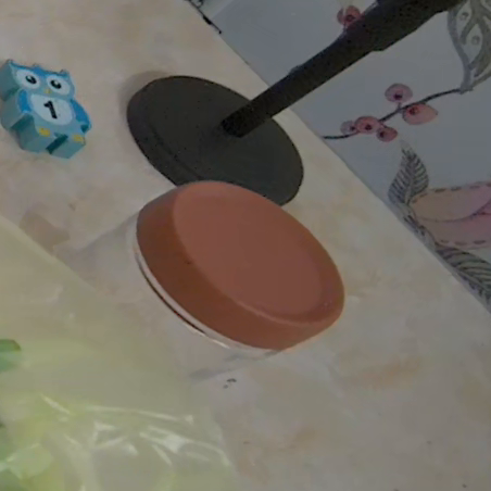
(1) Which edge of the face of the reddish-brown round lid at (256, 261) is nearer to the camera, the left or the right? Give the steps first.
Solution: Normal (right, down, forward): x=0.68, y=-0.46, z=-0.57
Result: left
